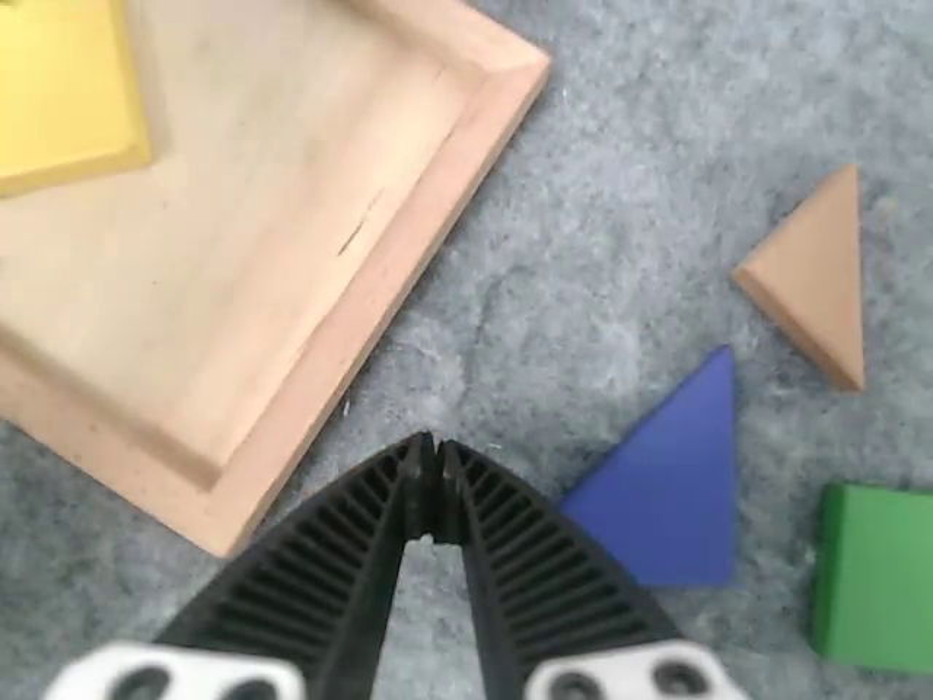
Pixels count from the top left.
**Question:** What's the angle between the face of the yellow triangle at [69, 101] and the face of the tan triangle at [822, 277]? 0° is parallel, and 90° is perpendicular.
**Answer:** 5 degrees

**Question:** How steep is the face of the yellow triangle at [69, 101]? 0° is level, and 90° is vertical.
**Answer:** 2 degrees

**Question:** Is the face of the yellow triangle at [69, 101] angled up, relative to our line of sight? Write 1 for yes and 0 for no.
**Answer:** 1

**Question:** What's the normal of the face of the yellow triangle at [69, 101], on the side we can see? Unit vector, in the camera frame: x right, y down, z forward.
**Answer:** (-0.01, -0.09, -1.00)

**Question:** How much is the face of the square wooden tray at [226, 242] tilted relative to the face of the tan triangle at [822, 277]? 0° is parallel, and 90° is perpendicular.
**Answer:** 5 degrees

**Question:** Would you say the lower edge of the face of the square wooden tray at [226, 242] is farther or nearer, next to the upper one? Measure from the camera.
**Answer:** Nearer

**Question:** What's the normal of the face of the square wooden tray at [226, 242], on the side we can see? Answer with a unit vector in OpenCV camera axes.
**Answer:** (-0.01, -0.07, -1.00)

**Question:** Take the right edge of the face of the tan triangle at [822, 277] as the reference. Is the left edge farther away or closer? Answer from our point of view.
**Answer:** Closer

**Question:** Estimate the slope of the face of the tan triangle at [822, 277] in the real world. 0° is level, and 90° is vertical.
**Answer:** 5 degrees

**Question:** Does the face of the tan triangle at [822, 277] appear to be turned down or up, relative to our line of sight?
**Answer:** Up

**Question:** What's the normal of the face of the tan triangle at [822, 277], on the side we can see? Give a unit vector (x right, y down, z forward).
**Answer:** (0.08, -0.10, -0.99)

